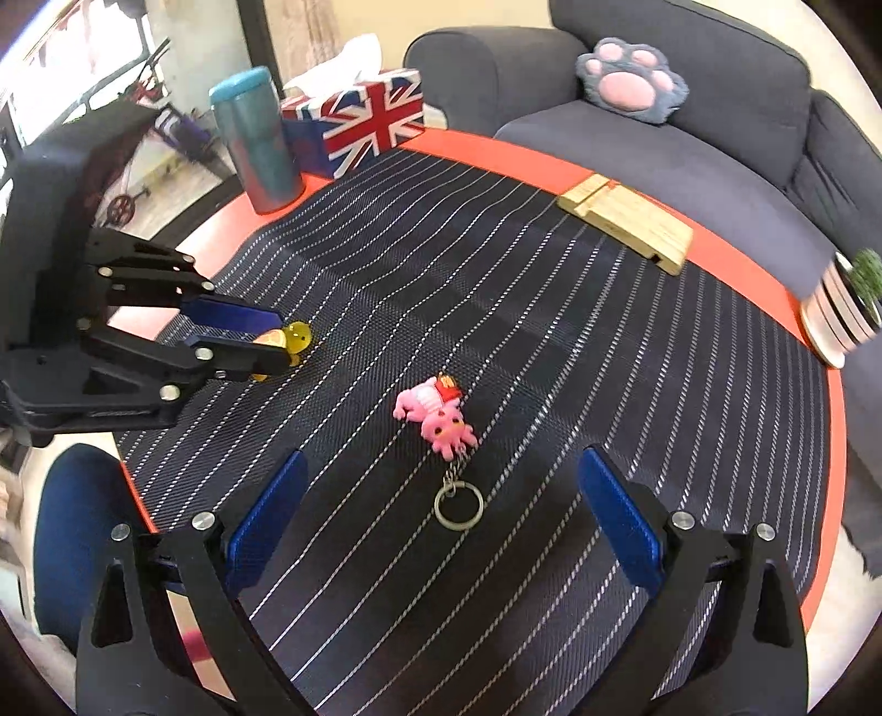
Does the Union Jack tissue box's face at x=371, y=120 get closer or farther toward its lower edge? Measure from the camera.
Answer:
Farther
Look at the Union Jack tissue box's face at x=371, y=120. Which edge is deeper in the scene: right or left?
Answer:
Right
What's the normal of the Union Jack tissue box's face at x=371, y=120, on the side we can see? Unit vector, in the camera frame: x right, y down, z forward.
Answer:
x=0.79, y=0.51, z=-0.35
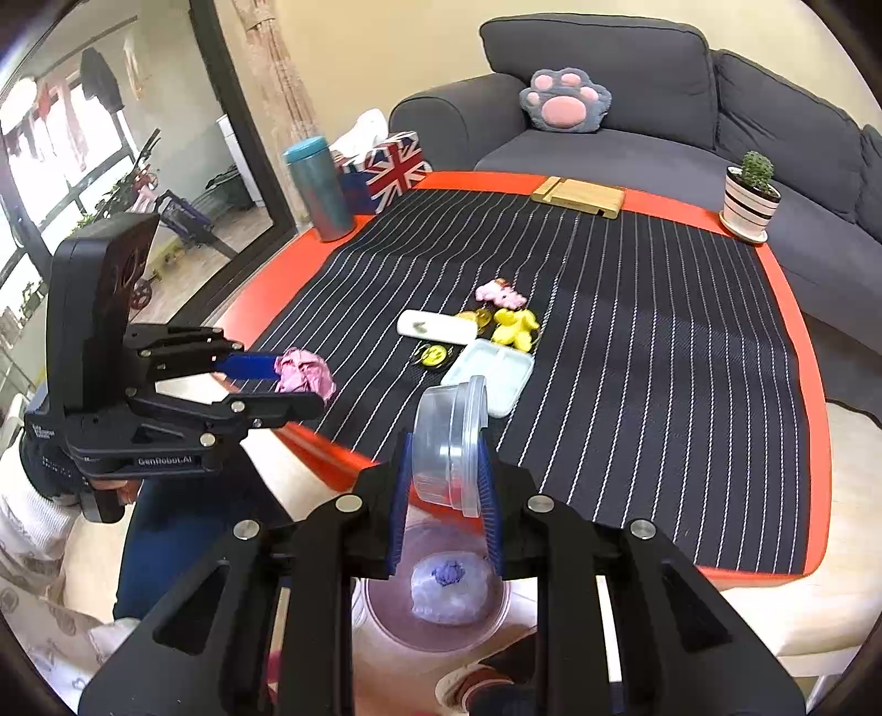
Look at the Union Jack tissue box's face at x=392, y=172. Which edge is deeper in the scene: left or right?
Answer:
Right
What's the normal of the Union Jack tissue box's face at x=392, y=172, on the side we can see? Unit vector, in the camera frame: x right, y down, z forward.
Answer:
x=0.86, y=0.27, z=-0.42
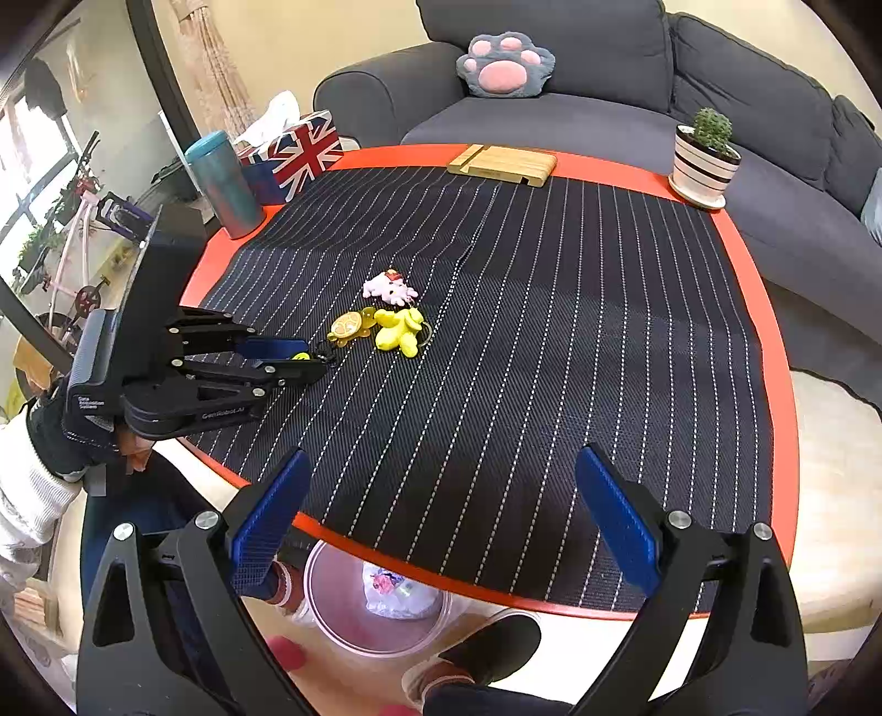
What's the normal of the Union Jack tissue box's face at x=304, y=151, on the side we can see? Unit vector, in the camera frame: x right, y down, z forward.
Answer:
x=0.92, y=0.24, z=-0.31
